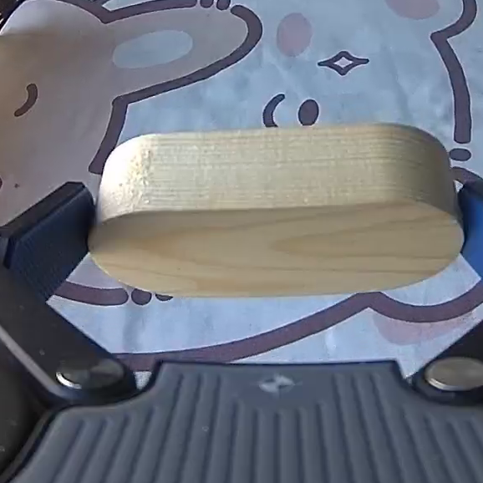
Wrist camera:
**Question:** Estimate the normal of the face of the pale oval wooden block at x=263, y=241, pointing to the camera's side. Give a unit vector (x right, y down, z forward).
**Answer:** (-0.06, 0.80, -0.60)

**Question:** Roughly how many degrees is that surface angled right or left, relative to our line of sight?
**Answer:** 3 degrees left

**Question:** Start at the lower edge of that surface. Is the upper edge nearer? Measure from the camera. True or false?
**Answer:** true

